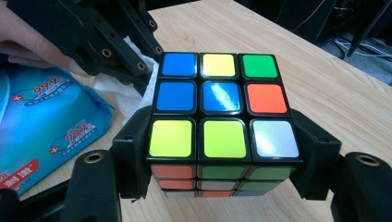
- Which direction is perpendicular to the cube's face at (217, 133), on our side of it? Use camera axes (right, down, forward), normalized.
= (0.02, -0.56, -0.83)
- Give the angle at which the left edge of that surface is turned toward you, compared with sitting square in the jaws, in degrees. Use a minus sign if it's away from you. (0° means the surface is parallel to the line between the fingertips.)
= 0
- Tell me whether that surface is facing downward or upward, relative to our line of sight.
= Upward.
